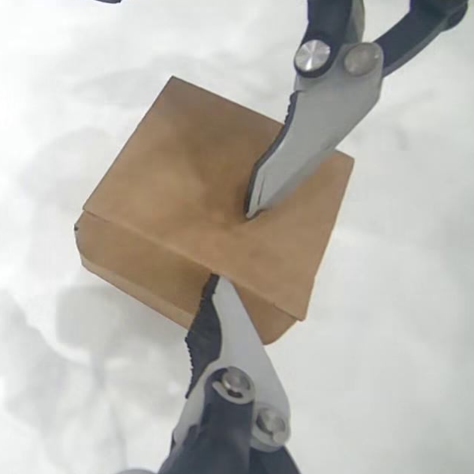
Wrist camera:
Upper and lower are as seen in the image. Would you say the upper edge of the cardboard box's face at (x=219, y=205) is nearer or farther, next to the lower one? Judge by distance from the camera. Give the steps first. Normal (right, down, forward): [0.37, -0.48, -0.79]
Result: Farther
